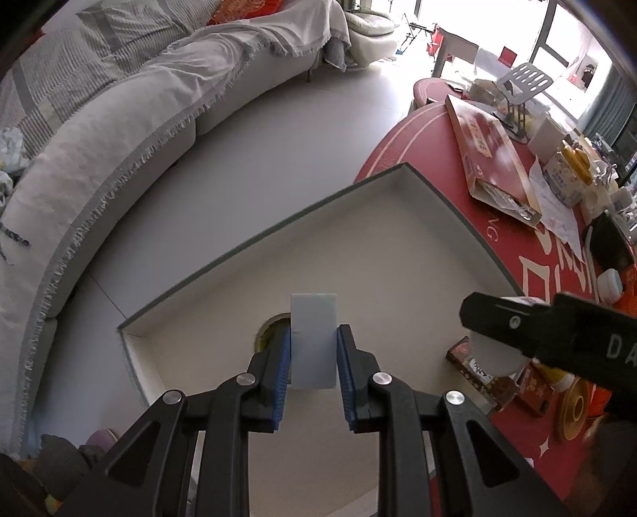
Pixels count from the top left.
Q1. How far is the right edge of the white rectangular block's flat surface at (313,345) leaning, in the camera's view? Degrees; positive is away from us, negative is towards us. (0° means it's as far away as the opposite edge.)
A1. 1

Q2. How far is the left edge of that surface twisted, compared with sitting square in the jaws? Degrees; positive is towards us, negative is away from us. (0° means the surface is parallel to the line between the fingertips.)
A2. -1

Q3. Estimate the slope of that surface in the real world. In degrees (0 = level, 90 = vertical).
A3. 15°.

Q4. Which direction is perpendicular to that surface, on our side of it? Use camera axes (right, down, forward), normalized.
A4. x=0.03, y=-0.22, z=-0.98

